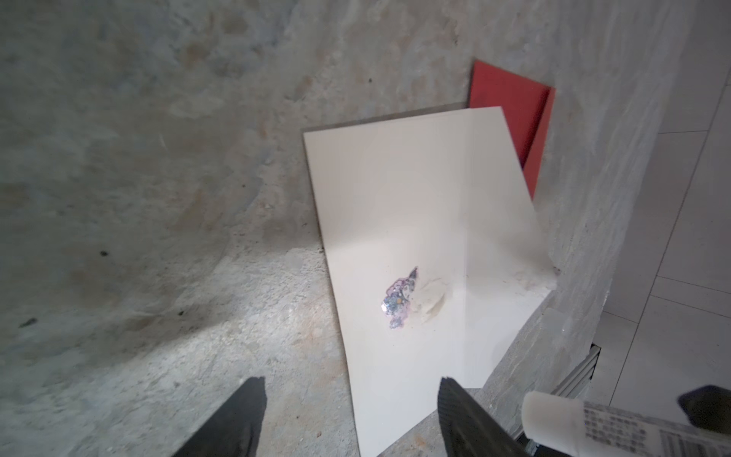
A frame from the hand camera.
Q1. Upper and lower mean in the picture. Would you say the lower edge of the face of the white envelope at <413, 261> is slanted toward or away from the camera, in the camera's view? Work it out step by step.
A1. Normal (right, down, forward): (0.55, 0.20, -0.81)
Result: Away from the camera

